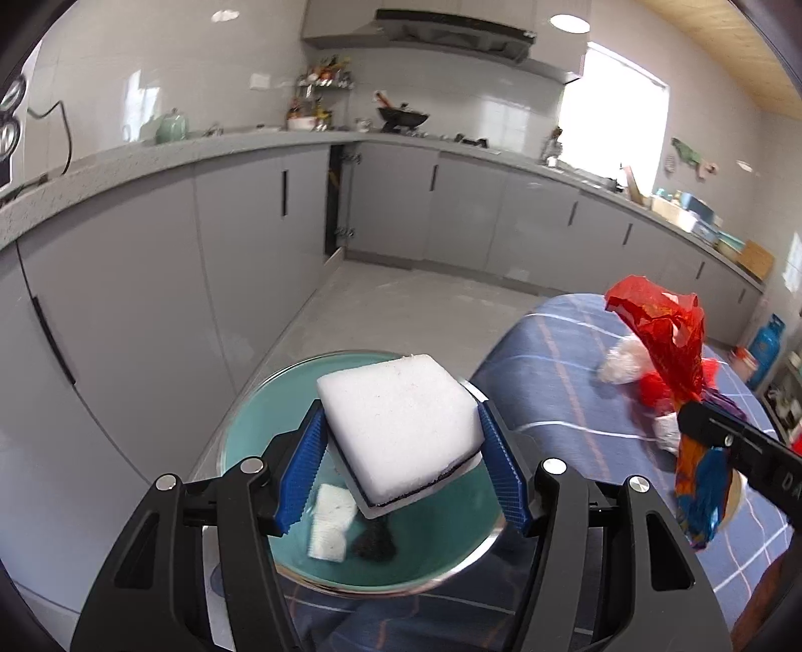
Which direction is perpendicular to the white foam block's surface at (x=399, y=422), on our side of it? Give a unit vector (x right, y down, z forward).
(0.17, -0.78, -0.60)
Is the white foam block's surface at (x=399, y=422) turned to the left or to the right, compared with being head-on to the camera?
right
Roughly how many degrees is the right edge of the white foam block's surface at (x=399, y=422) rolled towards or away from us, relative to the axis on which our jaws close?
away by 9°
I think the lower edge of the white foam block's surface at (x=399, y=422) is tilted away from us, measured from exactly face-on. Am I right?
no
